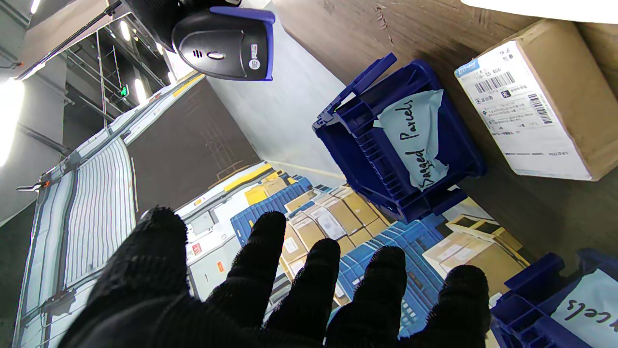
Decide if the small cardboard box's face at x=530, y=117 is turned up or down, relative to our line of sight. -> Down.
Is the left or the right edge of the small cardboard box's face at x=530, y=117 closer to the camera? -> The right edge.
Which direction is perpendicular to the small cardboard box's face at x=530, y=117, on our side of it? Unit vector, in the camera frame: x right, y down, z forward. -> (-0.83, 0.55, -0.06)
